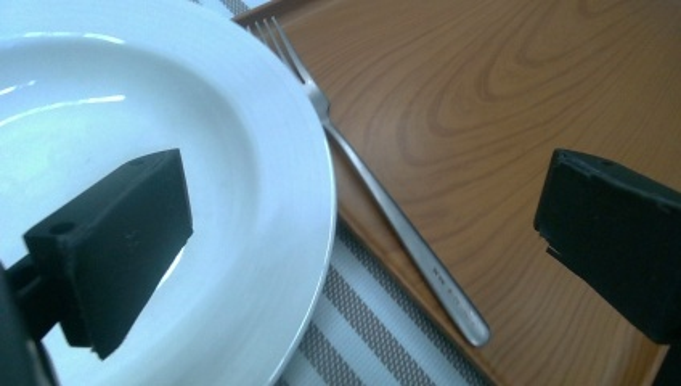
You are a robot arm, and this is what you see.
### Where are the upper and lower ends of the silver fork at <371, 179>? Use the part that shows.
<261, 17> and <482, 345>

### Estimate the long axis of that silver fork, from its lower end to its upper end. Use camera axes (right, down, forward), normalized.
(-0.51, -0.81, 0.29)

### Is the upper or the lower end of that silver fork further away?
The upper end.

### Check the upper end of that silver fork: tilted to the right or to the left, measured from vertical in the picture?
To the left.

